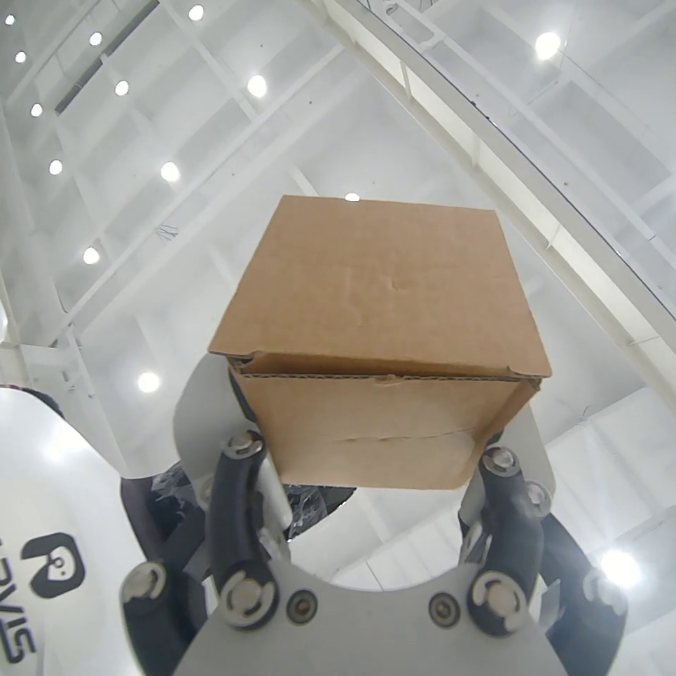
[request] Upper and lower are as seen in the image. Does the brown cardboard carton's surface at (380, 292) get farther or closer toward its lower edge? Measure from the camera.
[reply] Closer
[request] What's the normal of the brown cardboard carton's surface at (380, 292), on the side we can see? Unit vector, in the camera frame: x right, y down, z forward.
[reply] x=-0.03, y=-0.67, z=-0.74
